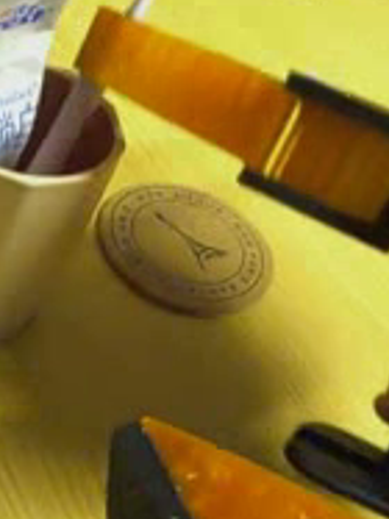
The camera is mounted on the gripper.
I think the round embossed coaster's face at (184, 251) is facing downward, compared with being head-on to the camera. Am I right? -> No.
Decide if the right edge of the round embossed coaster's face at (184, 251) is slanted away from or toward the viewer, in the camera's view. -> Away from the viewer.
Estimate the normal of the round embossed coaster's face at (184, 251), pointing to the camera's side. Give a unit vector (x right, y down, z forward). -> x=0.42, y=-0.61, z=-0.68
